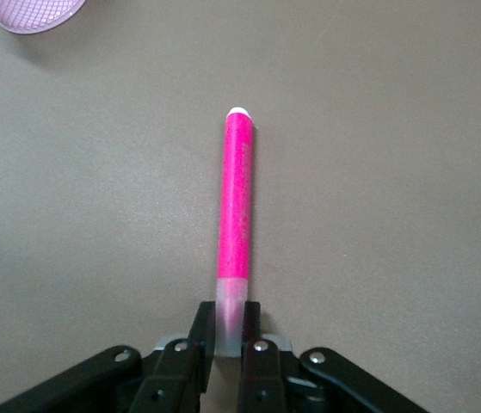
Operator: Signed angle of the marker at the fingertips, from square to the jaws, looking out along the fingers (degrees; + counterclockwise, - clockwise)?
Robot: -3
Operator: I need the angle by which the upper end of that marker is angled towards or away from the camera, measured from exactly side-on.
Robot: away by 15°
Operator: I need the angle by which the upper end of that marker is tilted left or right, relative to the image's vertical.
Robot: right by 2°
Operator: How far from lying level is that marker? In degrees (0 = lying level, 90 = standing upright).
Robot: 3°
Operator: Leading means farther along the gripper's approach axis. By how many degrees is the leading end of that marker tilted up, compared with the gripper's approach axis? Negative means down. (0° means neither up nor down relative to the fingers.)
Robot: 69
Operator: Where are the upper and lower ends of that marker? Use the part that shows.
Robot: (239,107) and (228,356)
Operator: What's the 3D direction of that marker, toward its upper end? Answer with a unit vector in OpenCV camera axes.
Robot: x=0.04, y=-0.96, z=0.29
